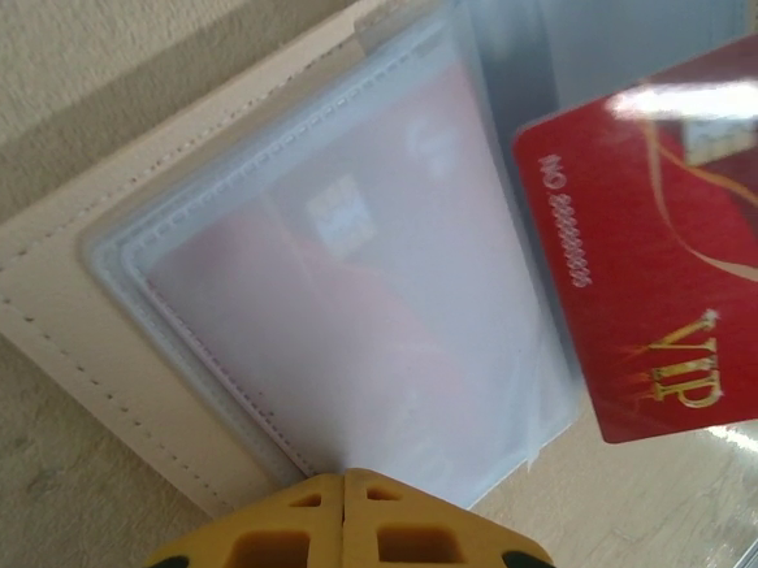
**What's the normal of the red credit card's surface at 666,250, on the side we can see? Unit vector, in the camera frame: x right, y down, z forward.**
[-0.18, 0.56, -0.81]

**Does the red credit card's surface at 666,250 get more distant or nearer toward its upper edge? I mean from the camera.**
Nearer.

